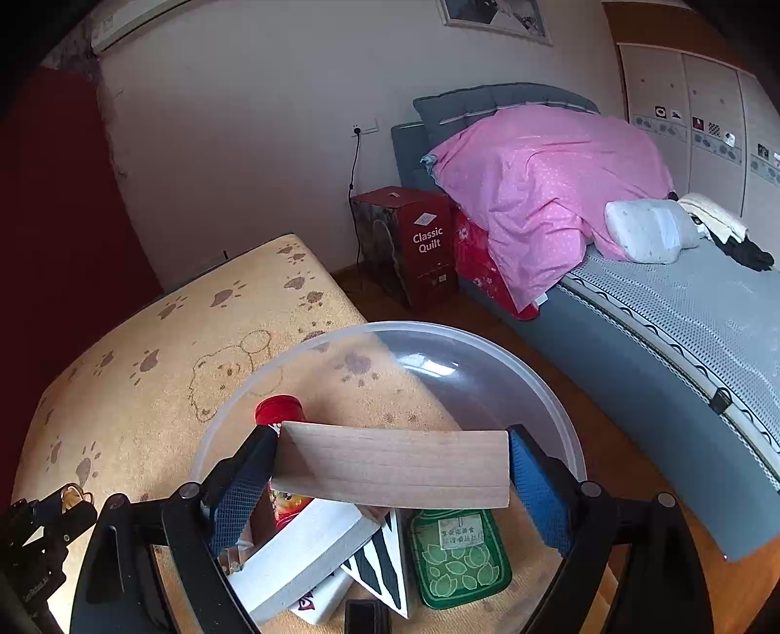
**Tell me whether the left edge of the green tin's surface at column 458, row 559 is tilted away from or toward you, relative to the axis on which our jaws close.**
away

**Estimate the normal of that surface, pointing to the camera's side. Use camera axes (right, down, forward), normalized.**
[-0.16, -0.75, -0.64]

